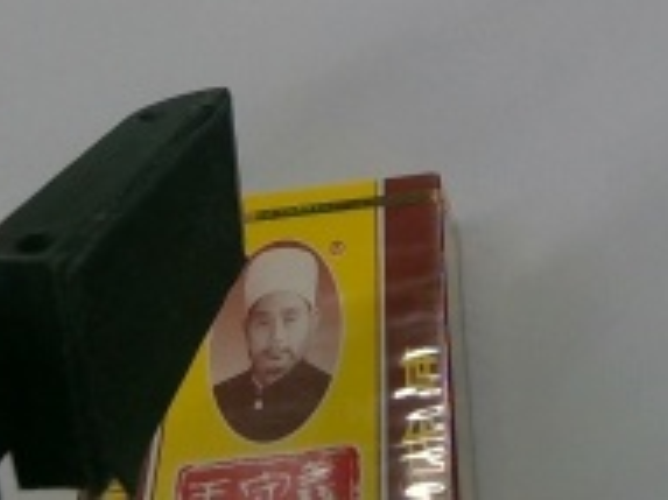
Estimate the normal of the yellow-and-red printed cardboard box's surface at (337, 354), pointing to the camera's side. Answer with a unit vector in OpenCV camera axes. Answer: x=-0.27, y=-0.39, z=-0.88
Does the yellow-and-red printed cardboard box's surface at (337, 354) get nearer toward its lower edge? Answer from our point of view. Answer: yes
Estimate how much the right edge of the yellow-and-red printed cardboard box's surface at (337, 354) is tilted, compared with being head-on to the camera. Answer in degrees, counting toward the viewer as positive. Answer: 16
